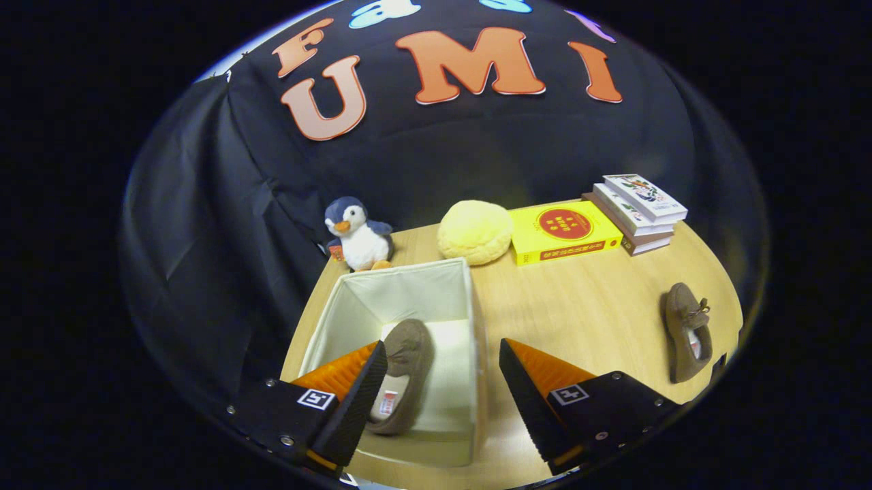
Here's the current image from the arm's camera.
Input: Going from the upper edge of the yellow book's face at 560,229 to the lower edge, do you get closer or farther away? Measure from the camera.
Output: Closer.
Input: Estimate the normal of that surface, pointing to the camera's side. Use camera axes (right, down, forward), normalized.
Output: [-0.27, -0.74, -0.62]
